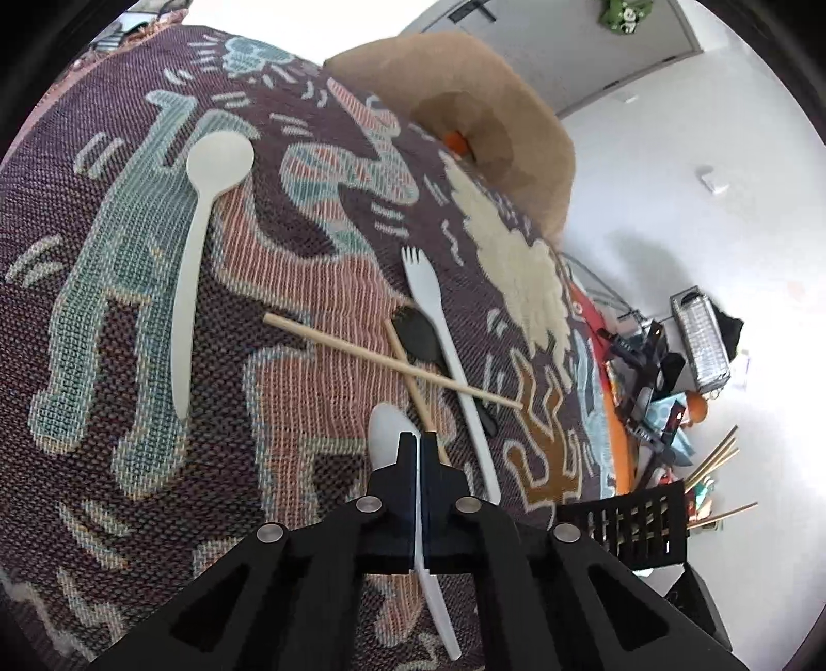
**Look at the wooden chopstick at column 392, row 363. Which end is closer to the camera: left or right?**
Left.

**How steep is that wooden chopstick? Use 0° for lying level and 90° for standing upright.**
1 deg.

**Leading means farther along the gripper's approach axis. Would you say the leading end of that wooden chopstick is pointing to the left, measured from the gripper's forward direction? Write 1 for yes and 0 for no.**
0

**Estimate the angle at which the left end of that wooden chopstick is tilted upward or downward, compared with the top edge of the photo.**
Up by 19 deg.

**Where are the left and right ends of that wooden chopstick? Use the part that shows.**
column 263, row 317 and column 522, row 408

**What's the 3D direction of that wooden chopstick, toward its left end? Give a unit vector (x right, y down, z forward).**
x=-0.76, y=-0.33, z=-0.56

